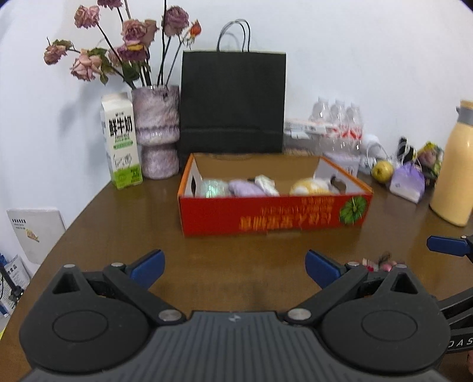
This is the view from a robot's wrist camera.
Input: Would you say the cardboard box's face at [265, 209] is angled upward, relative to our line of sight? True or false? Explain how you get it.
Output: Normal (right, down, forward): [0.10, 0.45, -0.88]
Result: False
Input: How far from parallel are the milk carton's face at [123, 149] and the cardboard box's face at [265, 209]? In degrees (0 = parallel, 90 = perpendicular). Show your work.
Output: Normal (right, down, forward): [0.67, 0.31, -0.67]
Other normal: [0.10, 0.45, -0.88]
Result: 37 degrees
